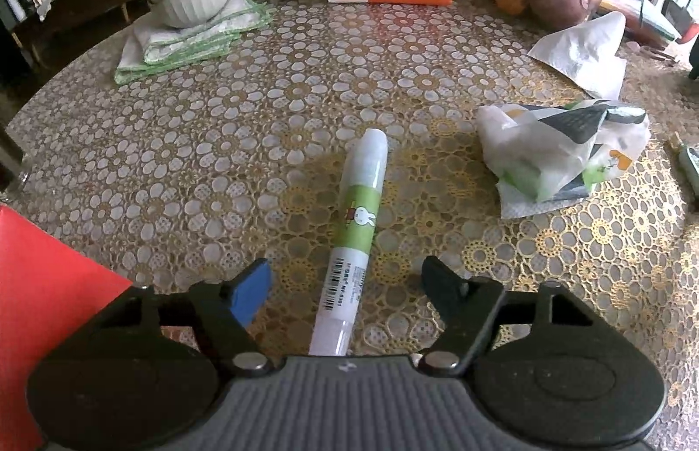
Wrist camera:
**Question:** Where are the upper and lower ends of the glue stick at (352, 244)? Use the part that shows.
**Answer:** (373, 128) and (330, 359)

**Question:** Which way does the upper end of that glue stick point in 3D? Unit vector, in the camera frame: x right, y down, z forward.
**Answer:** x=0.17, y=-0.91, z=0.39

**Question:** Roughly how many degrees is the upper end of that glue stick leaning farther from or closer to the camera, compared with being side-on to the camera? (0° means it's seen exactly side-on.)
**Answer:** 23 deg farther

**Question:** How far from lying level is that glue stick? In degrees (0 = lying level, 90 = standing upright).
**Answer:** 0 deg

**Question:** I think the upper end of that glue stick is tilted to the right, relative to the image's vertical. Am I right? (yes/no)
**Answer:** yes

